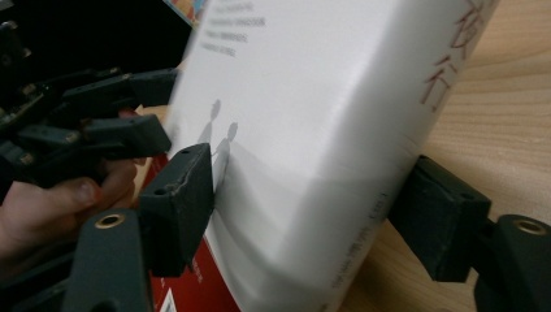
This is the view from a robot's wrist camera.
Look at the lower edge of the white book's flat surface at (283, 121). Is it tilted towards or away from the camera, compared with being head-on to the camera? towards the camera
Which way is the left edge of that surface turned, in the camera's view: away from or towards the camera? away from the camera
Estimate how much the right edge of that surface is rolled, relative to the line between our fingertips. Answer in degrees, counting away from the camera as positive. -51
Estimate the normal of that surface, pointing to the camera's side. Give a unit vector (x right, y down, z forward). x=-0.77, y=-0.19, z=-0.61
